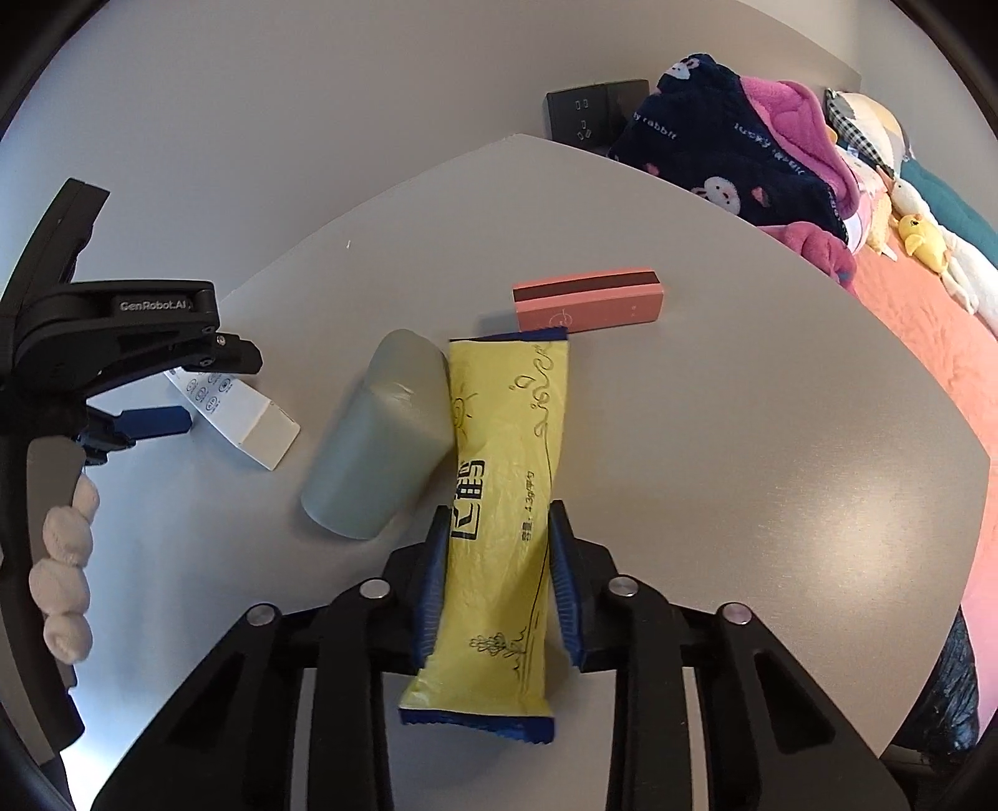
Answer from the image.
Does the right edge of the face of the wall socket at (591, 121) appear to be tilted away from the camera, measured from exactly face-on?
Yes.
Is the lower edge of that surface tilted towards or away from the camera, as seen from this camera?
Away.
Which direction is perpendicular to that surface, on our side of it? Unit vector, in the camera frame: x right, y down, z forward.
x=0.54, y=0.63, z=-0.57
